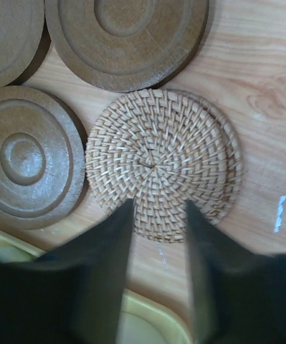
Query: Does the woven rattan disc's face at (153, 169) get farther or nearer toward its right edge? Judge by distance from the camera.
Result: nearer
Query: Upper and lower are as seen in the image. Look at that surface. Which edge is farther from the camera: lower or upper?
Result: lower
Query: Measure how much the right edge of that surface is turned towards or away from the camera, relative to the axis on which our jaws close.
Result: towards by 11°
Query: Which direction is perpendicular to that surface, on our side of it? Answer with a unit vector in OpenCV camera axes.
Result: [-0.28, 0.21, -0.94]
